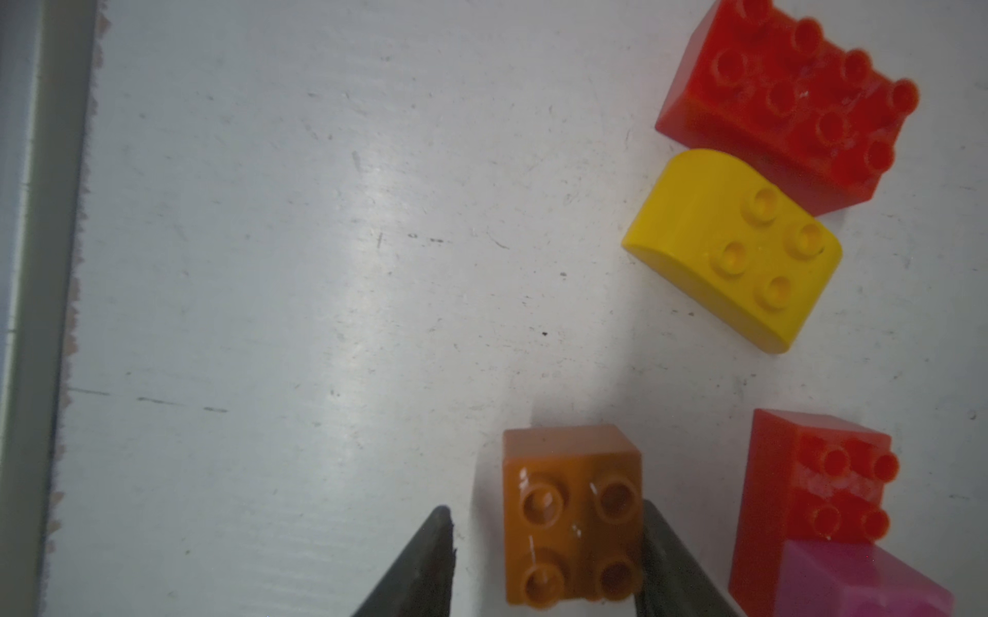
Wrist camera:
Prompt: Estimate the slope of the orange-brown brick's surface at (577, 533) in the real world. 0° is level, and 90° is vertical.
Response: 6 deg

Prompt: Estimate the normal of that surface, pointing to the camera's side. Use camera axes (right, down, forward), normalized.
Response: x=-0.05, y=-0.06, z=-1.00

